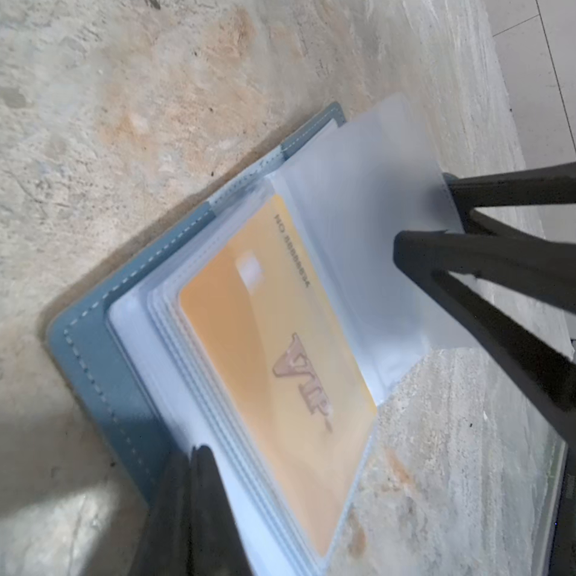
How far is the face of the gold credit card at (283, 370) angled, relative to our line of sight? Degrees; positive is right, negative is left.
53
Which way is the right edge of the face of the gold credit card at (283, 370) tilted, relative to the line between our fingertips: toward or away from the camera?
away from the camera
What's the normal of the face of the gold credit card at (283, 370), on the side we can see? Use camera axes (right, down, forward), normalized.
(0.81, -0.12, -0.58)
